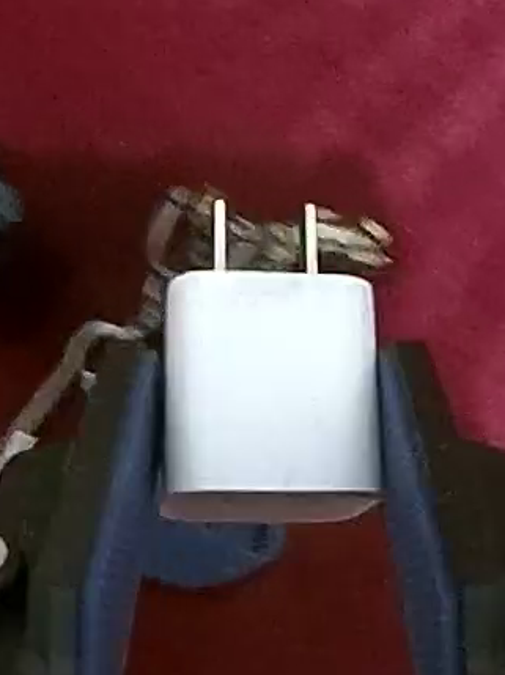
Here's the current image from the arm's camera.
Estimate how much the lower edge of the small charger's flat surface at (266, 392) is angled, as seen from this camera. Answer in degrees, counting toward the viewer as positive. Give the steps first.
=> Normal (right, down, forward): (0.05, -0.19, -0.98)
Result: 8
